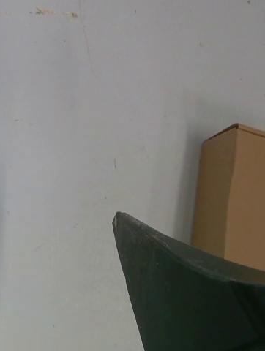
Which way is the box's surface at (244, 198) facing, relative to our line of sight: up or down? up
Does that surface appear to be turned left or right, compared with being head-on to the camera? right
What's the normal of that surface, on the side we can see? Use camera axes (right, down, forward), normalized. (0.46, -0.25, -0.85)
